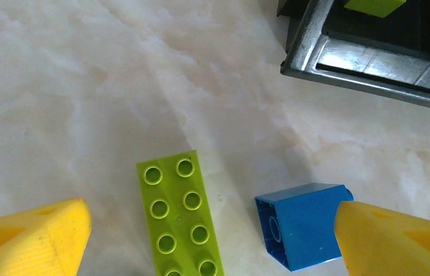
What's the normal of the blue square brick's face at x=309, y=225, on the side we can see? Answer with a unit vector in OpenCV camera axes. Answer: [0.12, -0.17, -0.98]
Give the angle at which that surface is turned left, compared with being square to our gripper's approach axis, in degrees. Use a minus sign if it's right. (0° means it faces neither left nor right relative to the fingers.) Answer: -8
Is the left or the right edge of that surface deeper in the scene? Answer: Right
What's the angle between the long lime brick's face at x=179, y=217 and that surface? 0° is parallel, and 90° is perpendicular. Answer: 1°
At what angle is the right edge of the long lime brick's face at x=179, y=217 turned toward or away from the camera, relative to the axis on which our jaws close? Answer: Away by 7°
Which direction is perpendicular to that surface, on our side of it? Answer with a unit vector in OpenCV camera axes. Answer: [0.13, -0.15, -0.98]
